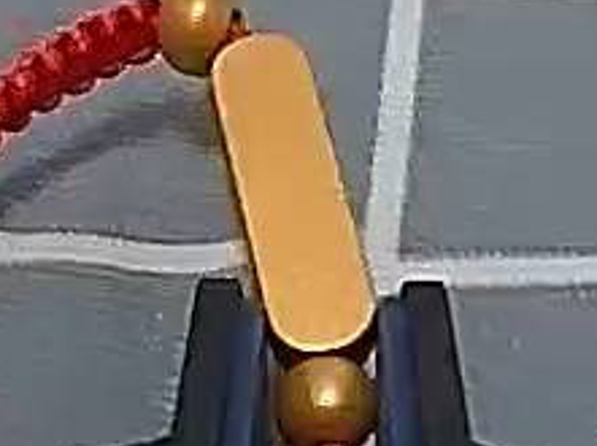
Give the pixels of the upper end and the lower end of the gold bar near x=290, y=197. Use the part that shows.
x=246, y=34 and x=334, y=359
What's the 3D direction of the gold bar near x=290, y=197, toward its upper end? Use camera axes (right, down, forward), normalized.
x=-0.19, y=-0.69, z=0.70
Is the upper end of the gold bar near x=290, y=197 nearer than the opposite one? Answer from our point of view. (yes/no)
No
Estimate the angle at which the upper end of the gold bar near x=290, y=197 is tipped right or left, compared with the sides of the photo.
Left by 15 degrees
